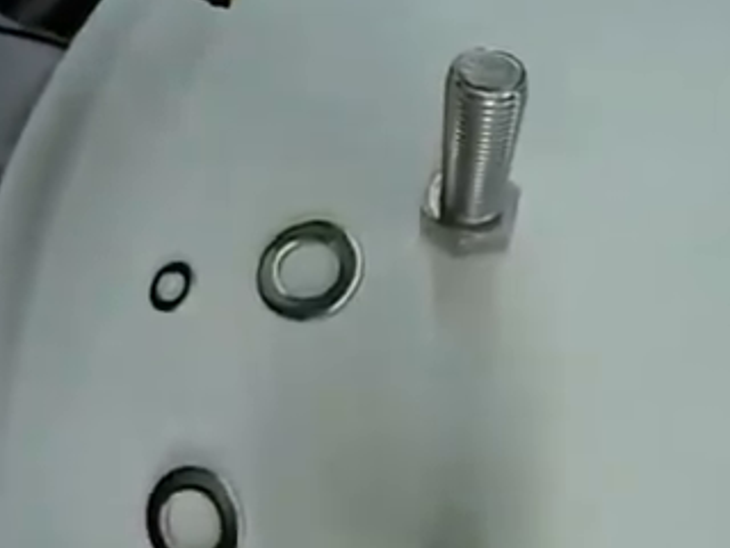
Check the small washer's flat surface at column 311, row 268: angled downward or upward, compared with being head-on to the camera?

Upward

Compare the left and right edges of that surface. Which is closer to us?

The right edge

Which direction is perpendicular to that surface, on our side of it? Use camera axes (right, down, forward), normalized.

x=-0.13, y=-0.42, z=-0.90

